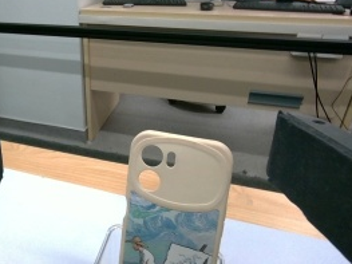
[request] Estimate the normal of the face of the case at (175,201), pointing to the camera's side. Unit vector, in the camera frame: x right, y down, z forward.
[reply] [-0.11, 0.21, -0.97]
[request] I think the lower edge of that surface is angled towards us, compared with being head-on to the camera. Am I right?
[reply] Nope.
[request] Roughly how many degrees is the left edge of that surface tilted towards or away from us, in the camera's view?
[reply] Away by 8 degrees.
